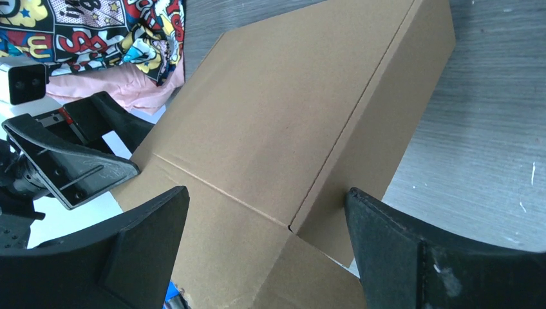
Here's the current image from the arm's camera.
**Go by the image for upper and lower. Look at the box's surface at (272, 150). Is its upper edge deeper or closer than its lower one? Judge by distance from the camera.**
deeper

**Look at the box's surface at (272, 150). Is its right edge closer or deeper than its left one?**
closer

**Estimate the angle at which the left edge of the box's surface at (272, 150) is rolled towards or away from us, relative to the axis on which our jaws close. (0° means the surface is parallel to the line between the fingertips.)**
away by 35 deg

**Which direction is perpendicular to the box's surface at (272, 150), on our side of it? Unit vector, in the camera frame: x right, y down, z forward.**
[-0.56, -0.50, -0.65]

